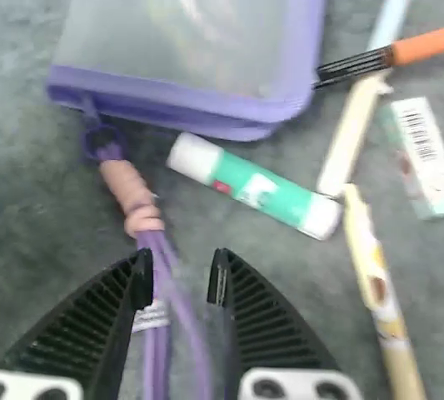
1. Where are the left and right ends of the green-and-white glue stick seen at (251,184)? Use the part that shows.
(173,146) and (336,225)
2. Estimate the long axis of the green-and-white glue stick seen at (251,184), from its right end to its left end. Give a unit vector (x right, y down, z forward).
(-0.90, -0.44, 0.01)
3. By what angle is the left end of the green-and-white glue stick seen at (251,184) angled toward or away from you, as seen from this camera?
3 degrees toward me.
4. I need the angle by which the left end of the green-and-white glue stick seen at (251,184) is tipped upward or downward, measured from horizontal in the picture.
26 degrees upward.
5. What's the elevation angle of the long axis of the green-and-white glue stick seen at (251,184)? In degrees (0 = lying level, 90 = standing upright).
1 degree.
